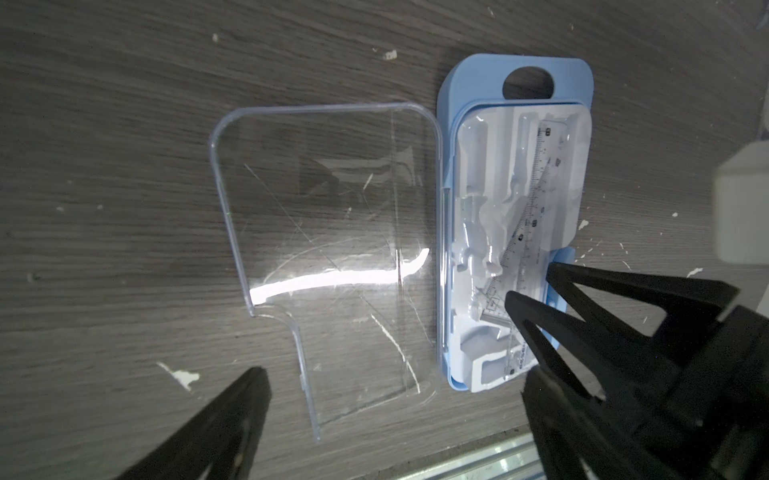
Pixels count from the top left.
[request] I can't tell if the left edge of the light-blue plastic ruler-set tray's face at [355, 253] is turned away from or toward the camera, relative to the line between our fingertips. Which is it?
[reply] toward the camera
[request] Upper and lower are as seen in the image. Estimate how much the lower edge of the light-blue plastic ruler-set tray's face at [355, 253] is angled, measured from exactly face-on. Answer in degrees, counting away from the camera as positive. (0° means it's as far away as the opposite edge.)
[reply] 20
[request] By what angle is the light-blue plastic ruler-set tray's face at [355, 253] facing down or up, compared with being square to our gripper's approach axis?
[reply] up by 10 deg
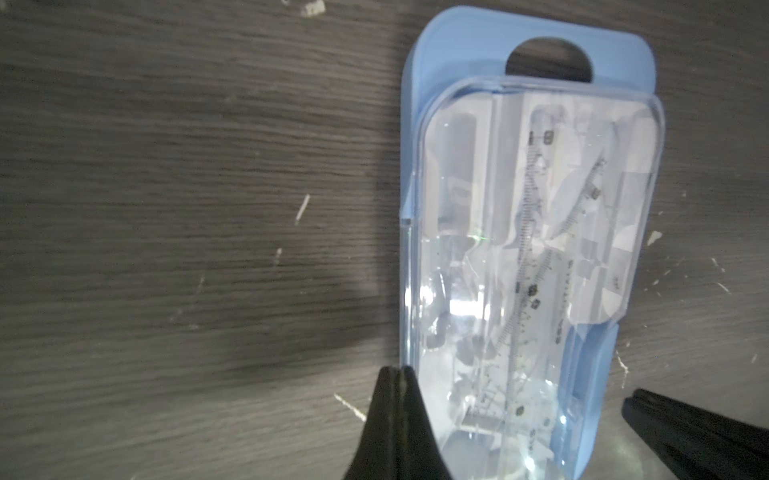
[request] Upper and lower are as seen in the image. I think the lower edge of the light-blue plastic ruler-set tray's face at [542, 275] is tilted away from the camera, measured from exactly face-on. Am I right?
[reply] yes
